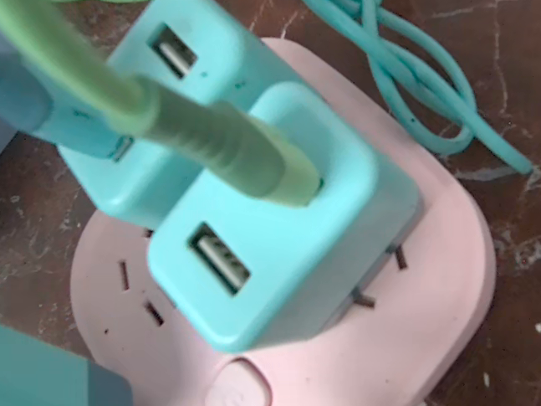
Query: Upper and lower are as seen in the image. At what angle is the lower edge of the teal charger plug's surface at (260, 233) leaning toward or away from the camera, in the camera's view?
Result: Toward by 5°.
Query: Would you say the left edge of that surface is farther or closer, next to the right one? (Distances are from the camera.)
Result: Farther.
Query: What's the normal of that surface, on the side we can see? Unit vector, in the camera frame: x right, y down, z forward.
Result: [-0.41, -0.12, -0.90]
